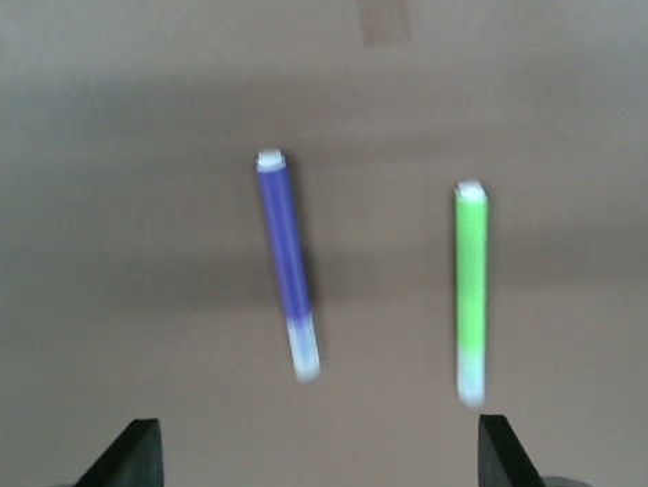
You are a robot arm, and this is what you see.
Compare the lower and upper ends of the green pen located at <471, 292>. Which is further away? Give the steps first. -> Ends: upper <471, 181>; lower <471, 407>
Axis, lower to upper (right, down, forward): x=-0.10, y=-0.92, z=-0.39
Result: the lower end
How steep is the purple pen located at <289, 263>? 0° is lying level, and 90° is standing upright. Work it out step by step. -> Ends: upper <268, 149>; lower <311, 380>
Axis, lower to upper (right, down, forward): x=-0.14, y=-0.91, z=-0.39
Up: x=-0.07, y=0.36, z=-0.93
Result: 2 deg
